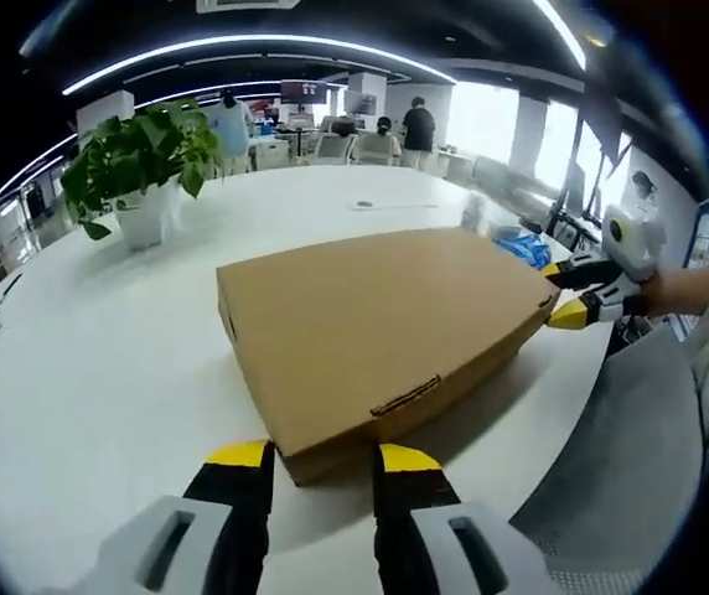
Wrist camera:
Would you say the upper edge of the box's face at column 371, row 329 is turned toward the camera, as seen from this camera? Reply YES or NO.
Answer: NO
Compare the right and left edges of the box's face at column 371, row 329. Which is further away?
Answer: right
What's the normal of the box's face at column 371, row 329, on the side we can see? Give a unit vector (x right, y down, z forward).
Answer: (0.09, -0.80, -0.60)
